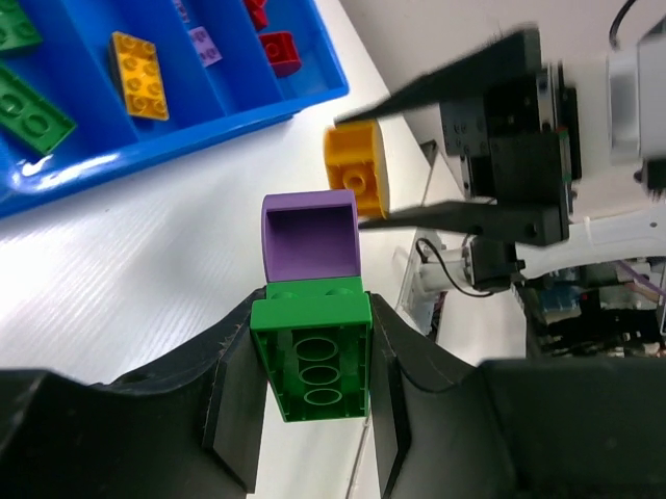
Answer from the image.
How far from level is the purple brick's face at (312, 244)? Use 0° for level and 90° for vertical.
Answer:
52 deg.
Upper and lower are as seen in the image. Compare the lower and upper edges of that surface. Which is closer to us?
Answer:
Lower.
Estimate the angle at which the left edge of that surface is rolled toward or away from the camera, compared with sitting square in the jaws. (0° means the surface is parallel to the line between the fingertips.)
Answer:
0 deg.
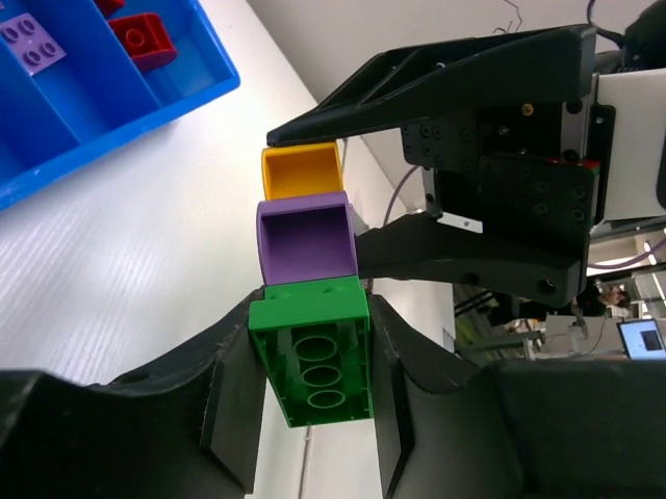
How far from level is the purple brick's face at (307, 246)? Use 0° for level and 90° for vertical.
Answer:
59 deg.
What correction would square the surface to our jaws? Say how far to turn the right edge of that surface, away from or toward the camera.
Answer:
0 deg.
